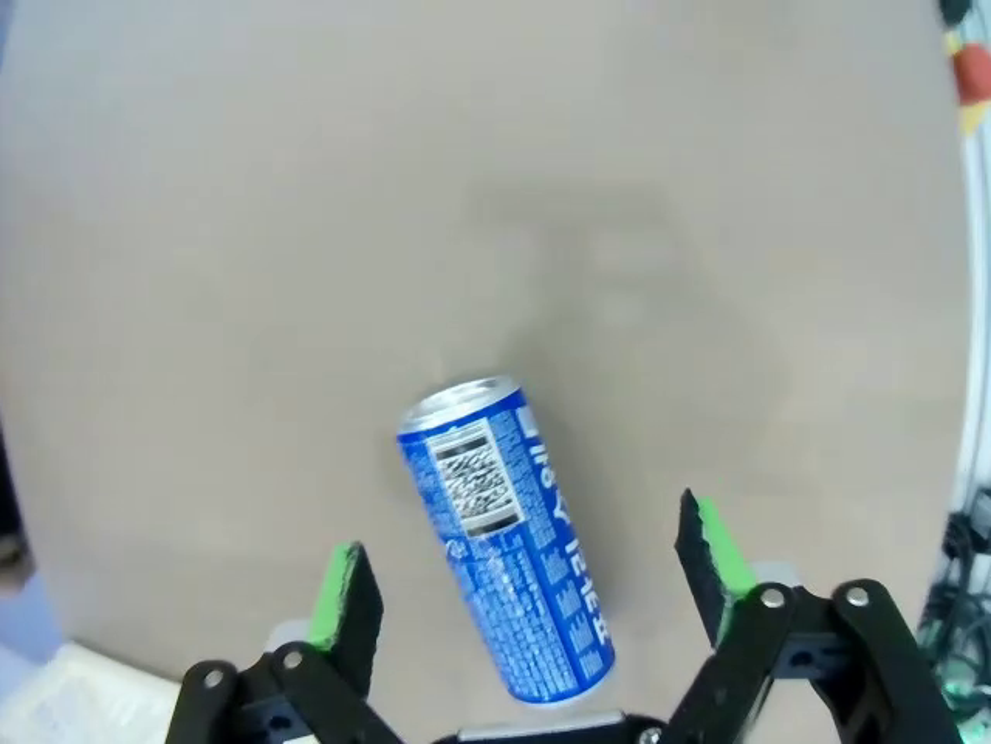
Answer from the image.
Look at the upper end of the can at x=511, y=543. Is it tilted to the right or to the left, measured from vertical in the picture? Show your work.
Ends: upper x=453, y=386; lower x=571, y=699
Result: To the left.
